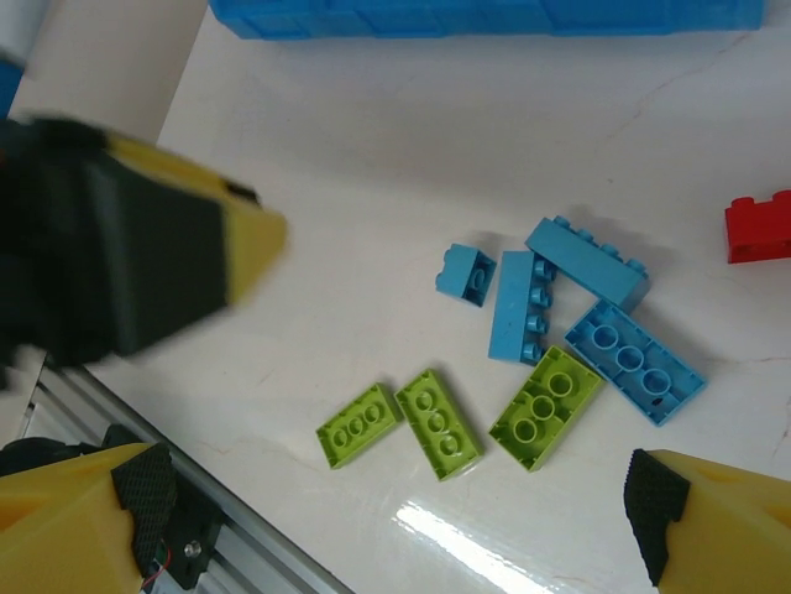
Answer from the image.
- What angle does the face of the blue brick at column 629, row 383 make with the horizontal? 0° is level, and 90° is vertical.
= 5°.
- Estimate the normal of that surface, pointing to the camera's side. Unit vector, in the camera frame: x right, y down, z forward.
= [-0.48, -0.28, -0.83]
